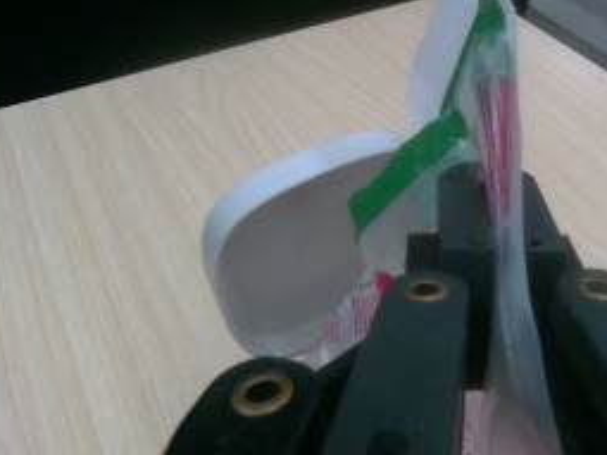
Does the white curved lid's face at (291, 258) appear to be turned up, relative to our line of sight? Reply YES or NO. NO
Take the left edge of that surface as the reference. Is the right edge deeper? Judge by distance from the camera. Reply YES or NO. YES
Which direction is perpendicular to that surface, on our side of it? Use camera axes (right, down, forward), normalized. x=0.47, y=0.63, z=-0.61
